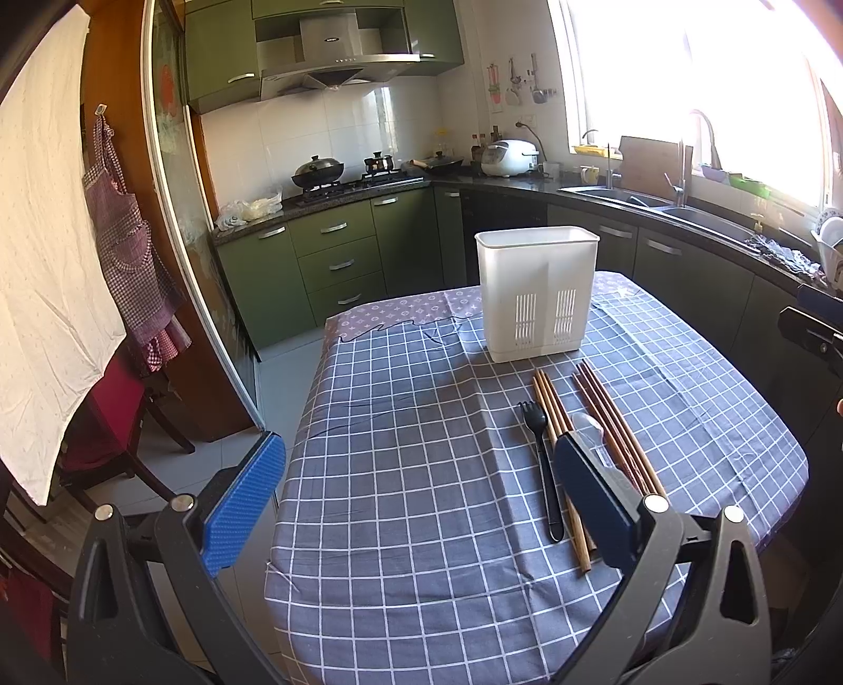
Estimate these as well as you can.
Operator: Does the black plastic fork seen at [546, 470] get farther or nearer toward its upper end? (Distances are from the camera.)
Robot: Farther.
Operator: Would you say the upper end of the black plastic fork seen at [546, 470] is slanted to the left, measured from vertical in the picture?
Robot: Yes.
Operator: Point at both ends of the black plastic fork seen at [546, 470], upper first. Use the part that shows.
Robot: [530, 399] and [558, 541]
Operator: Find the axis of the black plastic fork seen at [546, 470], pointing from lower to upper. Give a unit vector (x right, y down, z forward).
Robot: (0.05, -0.61, 0.79)
